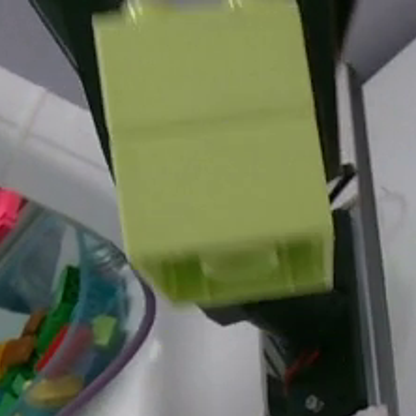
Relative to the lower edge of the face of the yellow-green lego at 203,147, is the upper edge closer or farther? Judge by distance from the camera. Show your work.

Normal (right, down, forward): (-0.14, -0.36, -0.92)
Result: farther

